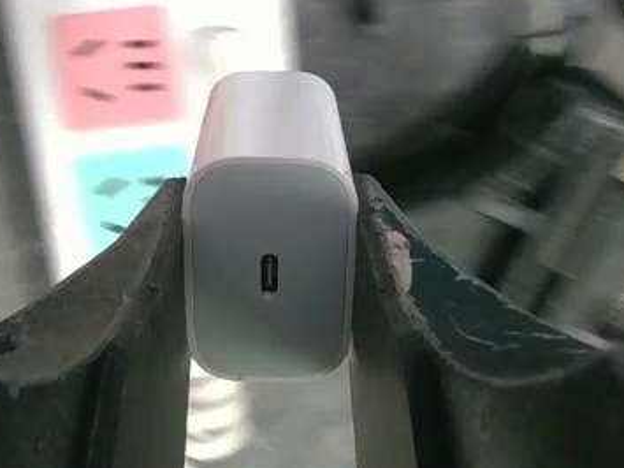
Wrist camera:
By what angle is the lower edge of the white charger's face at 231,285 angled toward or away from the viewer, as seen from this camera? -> 30 degrees away from the viewer.
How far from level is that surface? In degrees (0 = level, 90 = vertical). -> 39 degrees.
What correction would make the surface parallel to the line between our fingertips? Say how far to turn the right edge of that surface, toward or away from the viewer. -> Turn it 1 degree toward the viewer.
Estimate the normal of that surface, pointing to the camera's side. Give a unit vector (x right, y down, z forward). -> [0.06, 0.45, -0.89]
